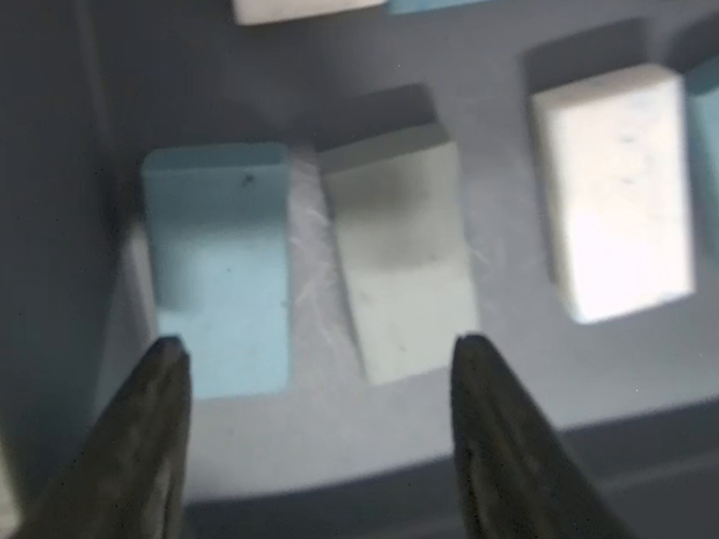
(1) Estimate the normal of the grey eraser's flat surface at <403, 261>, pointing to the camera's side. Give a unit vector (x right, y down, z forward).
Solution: [0.17, 0.53, -0.83]
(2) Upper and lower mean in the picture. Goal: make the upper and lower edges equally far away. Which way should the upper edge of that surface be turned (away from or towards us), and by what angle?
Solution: turn it away from us by 32°
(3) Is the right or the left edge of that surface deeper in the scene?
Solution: the right edge
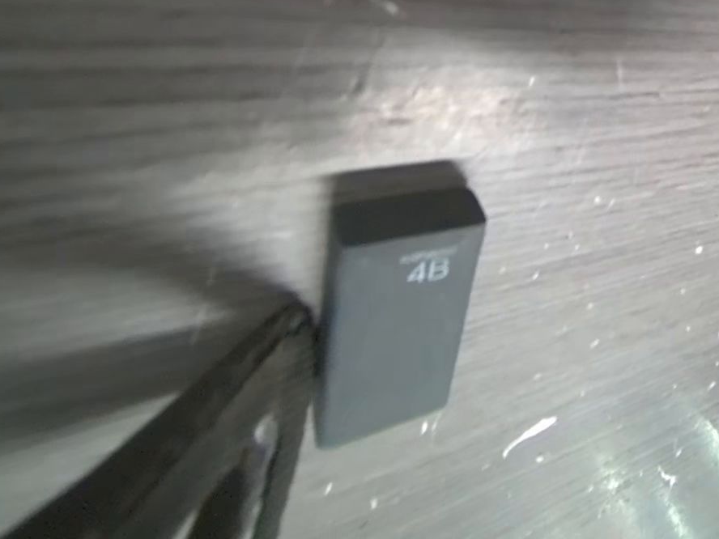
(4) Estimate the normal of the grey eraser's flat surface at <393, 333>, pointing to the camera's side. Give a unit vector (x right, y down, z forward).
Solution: [0.15, 0.67, -0.72]
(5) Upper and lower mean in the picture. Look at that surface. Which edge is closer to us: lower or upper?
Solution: the upper edge
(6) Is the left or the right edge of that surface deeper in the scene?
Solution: the right edge
